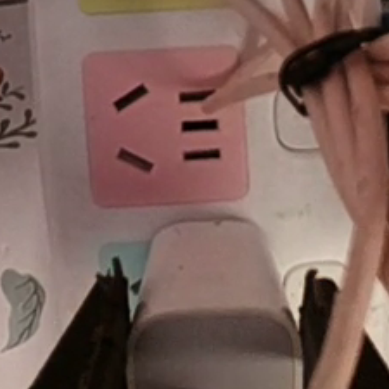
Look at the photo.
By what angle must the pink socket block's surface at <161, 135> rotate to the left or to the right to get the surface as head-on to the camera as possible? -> Turn it right by 4°
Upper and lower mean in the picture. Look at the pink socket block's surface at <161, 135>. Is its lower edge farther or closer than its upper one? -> Farther
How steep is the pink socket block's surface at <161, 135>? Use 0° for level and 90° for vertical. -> 2°
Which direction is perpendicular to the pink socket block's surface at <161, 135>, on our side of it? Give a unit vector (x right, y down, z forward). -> (-0.01, 0.27, -0.96)
